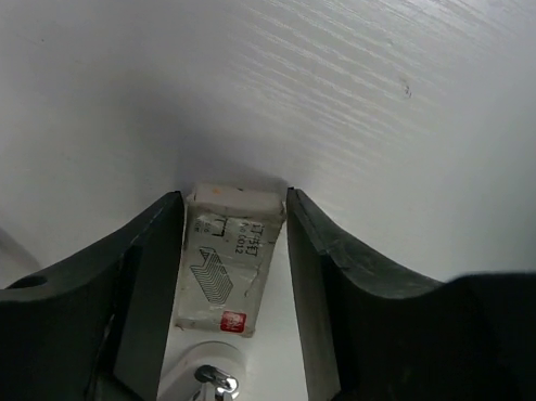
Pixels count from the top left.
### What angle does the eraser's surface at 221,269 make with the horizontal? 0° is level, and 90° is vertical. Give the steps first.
Normal (right, down, forward): [0.06, 0.47, -0.88]
Up: [0.09, 0.47, -0.88]
Result: 2°.

